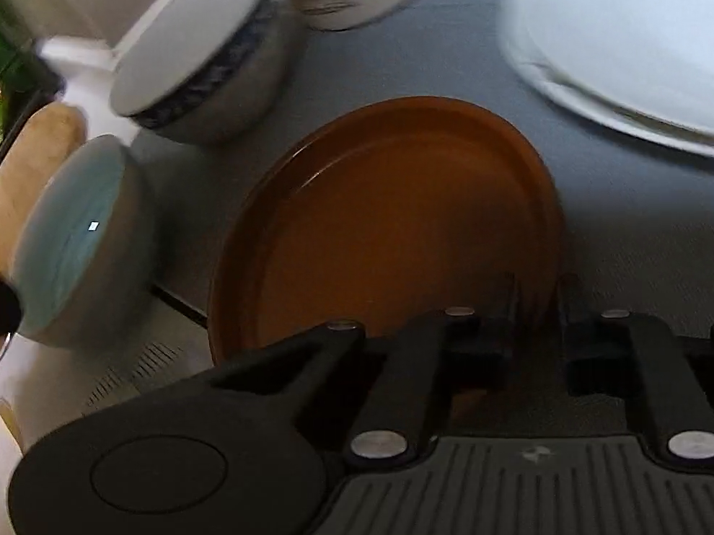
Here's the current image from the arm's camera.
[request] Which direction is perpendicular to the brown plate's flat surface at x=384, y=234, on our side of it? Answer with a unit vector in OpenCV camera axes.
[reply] (-0.50, -0.32, -0.81)
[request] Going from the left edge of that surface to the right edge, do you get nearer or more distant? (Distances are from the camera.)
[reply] Nearer
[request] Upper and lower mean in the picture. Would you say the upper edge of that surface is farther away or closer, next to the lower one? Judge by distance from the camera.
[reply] Farther away
